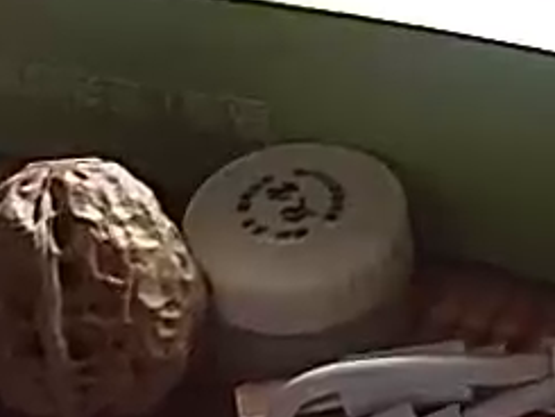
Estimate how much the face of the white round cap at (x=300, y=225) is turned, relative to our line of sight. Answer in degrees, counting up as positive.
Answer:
47
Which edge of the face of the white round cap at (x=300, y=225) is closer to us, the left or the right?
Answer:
The right edge.
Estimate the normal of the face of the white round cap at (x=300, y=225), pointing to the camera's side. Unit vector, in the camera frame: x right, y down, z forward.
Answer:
[-0.16, -0.73, -0.66]
